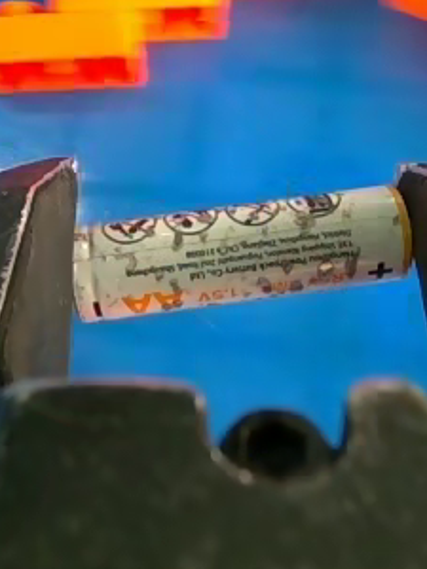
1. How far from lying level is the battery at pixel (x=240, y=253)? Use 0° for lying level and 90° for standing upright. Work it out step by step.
Ends: right (x=410, y=230); left (x=73, y=275)
Axis, left to right (right, down, forward): x=0.99, y=-0.13, z=-0.01
Up: x=0.04, y=-0.17, z=-0.98
Result: 4°
